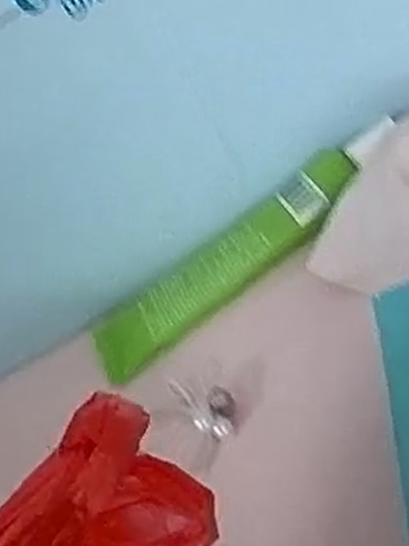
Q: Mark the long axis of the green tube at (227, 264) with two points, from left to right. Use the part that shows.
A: (99, 366) and (354, 162)
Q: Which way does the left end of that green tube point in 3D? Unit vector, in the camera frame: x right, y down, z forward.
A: (-0.77, 0.62, 0.12)
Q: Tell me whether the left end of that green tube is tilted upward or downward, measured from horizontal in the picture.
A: Down
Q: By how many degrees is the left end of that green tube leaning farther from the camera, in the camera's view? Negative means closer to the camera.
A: 6
